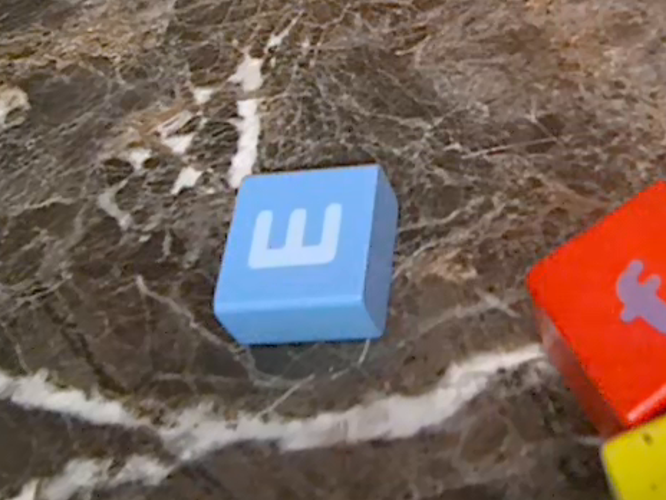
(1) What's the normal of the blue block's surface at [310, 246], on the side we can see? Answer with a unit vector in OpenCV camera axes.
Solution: (-0.32, -0.50, -0.80)
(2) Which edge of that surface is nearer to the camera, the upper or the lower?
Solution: lower
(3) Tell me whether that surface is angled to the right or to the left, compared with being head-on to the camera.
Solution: left
